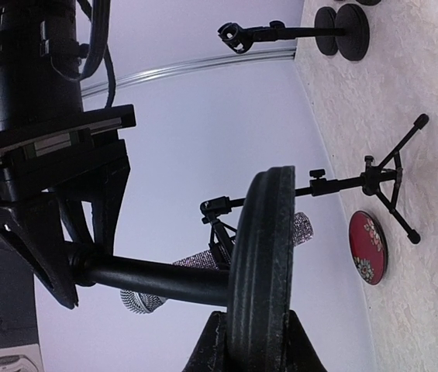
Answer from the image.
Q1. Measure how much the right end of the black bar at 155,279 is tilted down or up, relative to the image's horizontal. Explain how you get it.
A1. Ends: right 228,289; left 83,264
Result: down by 10 degrees

